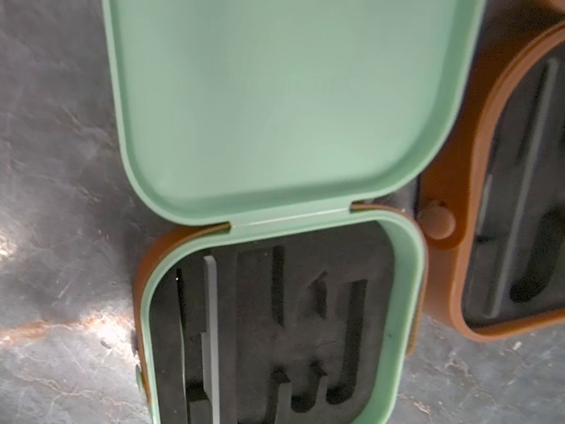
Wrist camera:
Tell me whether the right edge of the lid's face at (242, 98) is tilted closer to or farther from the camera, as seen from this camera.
farther
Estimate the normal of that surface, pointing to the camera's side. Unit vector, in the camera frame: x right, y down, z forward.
(0.32, 0.25, -0.91)
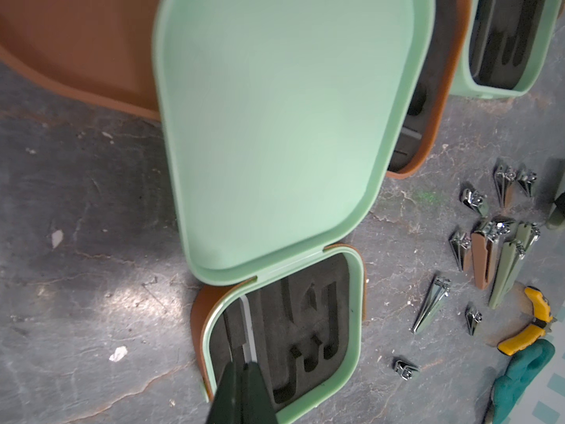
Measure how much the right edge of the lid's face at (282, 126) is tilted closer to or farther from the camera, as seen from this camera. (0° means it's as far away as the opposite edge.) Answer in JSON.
{"direction": "farther", "degrees": 36}
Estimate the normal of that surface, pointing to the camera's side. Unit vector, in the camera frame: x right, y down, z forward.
(0.55, 0.51, -0.66)
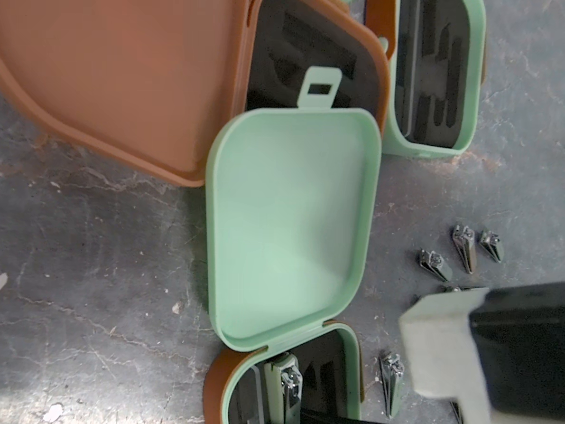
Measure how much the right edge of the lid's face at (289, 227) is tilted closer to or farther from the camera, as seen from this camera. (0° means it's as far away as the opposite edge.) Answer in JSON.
{"direction": "farther", "degrees": 45}
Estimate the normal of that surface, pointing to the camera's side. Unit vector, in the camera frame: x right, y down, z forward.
(0.68, 0.17, -0.71)
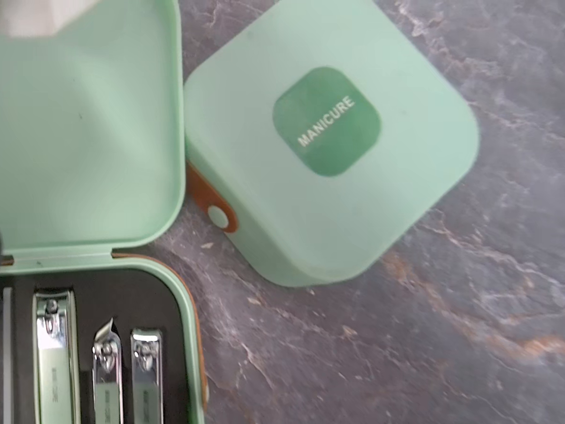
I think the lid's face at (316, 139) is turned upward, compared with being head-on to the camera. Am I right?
yes
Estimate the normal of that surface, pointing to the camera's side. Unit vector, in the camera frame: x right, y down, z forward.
(0.50, -0.30, -0.81)
